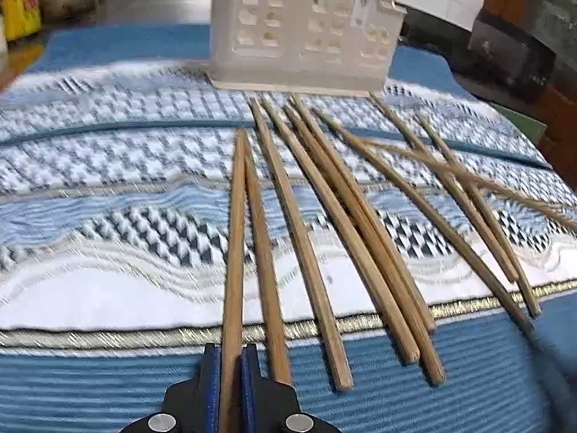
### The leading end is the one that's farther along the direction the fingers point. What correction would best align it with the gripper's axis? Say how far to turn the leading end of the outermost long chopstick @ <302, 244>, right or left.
Turn it 8° right.

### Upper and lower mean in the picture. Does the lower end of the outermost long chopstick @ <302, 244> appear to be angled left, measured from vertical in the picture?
No.

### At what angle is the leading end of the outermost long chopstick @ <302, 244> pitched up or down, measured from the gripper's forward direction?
37° up.

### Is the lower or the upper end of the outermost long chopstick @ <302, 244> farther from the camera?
Upper.

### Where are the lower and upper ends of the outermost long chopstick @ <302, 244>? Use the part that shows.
<344, 391> and <250, 100>

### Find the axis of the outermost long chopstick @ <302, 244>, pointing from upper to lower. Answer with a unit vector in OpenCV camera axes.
[0.22, 0.69, -0.69]

